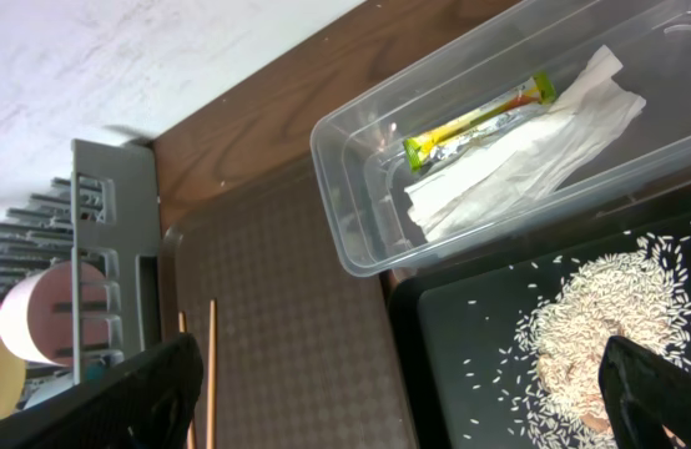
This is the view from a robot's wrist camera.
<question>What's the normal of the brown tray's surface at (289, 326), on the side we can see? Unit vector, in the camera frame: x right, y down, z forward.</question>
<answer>[-0.53, -0.16, -0.83]</answer>
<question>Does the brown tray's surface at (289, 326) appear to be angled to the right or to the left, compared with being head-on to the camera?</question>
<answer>to the left</answer>
